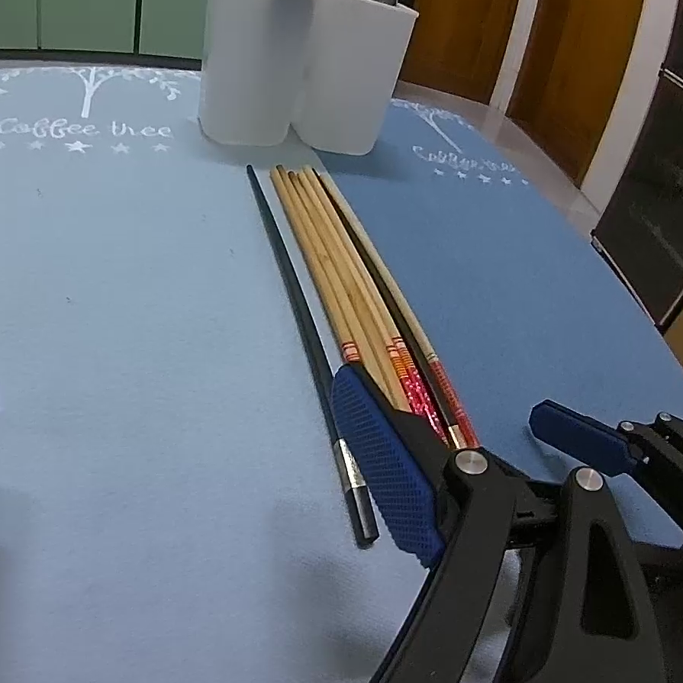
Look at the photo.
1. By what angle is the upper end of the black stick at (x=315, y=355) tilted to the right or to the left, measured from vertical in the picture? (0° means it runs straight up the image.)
To the left by 17°
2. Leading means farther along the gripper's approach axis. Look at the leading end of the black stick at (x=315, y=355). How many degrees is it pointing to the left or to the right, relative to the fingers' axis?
To the left by 2°
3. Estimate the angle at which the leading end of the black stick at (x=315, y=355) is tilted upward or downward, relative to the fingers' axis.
Upward by 22°
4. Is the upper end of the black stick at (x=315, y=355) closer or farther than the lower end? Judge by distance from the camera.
Farther
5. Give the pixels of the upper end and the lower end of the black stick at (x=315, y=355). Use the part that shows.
(x=248, y=165) and (x=366, y=547)
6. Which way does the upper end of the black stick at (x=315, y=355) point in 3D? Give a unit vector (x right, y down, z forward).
(-0.30, -0.77, 0.57)
